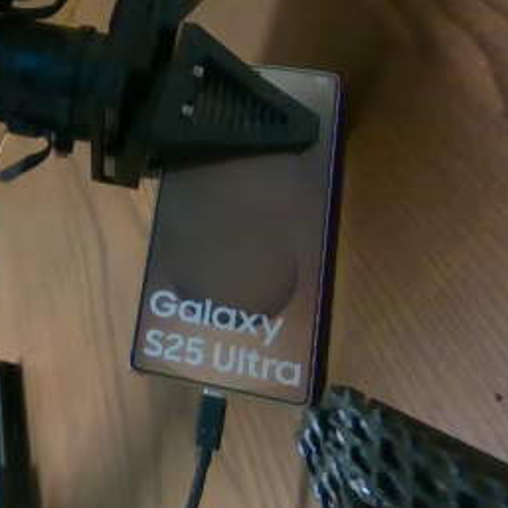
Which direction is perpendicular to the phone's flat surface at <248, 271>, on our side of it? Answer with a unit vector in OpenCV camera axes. (0.12, -0.23, -0.97)
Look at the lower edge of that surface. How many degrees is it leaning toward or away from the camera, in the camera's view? Toward the camera by 12 degrees.
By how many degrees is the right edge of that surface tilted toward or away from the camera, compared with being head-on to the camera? Away from the camera by 7 degrees.
